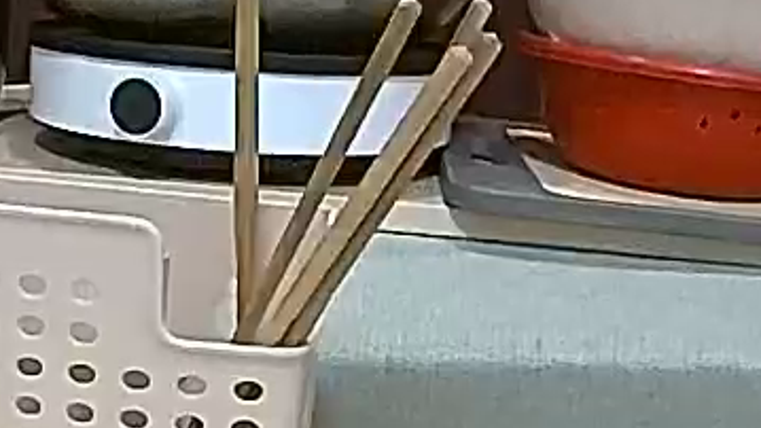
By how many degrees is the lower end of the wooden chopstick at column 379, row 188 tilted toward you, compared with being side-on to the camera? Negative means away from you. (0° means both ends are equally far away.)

-35

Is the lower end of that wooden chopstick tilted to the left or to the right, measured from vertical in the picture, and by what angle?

Left by 35°

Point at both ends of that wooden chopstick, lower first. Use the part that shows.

column 269, row 345 and column 488, row 31

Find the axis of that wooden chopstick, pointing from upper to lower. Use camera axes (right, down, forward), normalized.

[-0.47, 0.66, 0.58]

